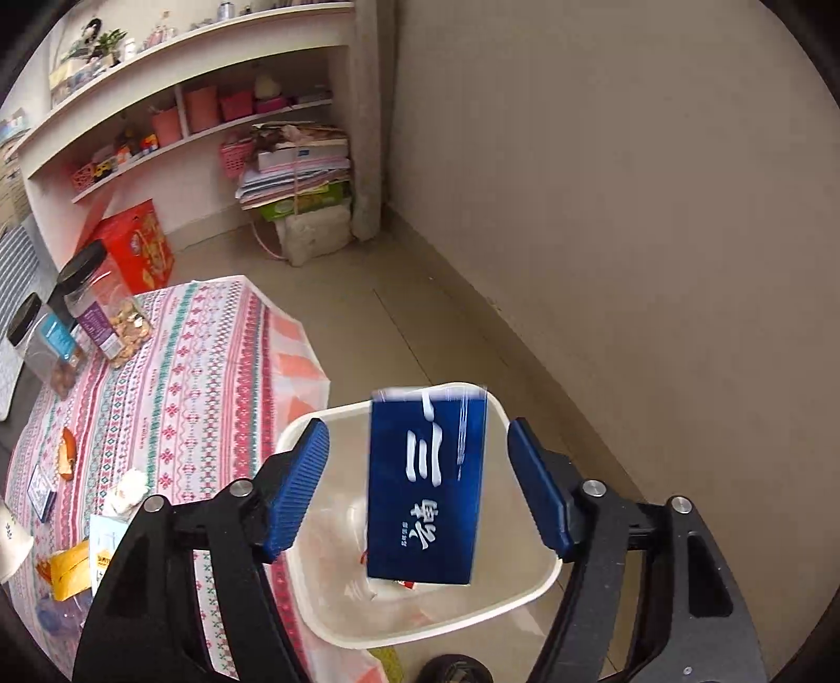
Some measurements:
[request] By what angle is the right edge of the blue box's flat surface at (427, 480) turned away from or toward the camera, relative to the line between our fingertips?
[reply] 5 degrees toward
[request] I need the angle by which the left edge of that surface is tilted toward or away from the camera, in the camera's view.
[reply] 4 degrees away
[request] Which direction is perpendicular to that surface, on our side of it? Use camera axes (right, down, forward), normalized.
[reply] x=-0.09, y=-0.33, z=-0.94
